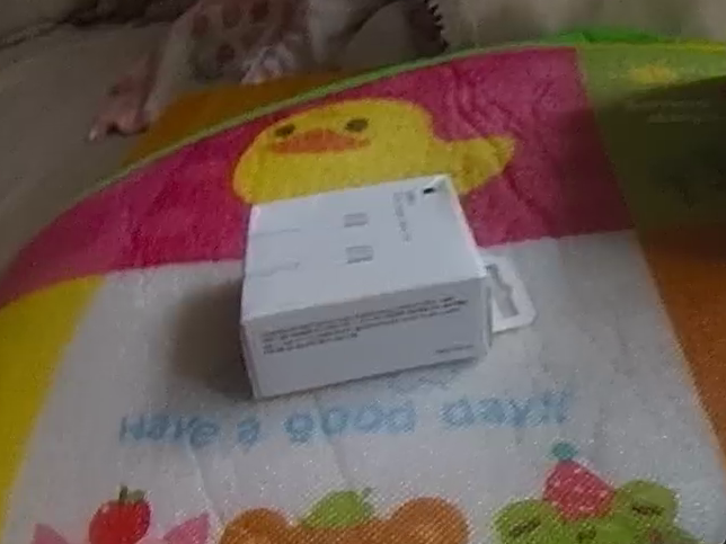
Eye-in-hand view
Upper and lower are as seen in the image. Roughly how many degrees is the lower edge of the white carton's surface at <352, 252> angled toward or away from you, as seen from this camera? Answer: Toward by 62°
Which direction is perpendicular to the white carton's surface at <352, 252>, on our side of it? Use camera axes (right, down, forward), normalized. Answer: (-0.14, -0.86, -0.49)
